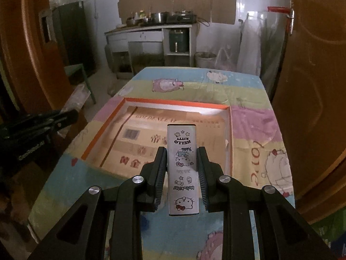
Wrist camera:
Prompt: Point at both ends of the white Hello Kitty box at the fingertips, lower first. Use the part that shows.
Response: column 183, row 216 and column 181, row 123

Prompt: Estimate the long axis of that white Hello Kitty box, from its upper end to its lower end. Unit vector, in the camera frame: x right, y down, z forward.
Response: (0.00, 0.93, -0.36)

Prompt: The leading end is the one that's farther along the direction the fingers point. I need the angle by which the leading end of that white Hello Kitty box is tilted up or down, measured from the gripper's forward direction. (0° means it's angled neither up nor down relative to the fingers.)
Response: 47° up

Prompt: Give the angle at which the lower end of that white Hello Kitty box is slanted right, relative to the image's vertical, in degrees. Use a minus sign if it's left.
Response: 2

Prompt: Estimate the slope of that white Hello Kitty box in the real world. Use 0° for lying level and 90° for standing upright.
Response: 22°

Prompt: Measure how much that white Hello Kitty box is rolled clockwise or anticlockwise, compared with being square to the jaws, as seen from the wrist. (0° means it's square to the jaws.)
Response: 2° anticlockwise

